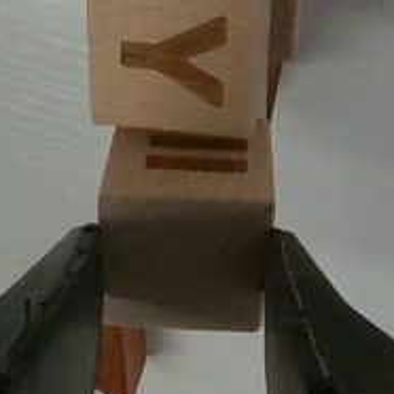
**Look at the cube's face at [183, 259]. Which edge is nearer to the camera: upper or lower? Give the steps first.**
Normal (right, down, forward): x=-0.04, y=0.52, z=-0.85
Result: the upper edge

